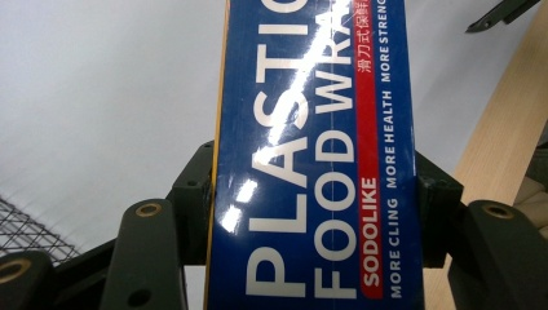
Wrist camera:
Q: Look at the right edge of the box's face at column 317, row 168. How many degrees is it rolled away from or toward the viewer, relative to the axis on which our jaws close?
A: 2° toward the viewer
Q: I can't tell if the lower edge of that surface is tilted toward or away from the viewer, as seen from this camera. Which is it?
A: Toward the viewer
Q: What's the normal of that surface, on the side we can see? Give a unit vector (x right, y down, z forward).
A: [-0.03, -0.24, -0.97]
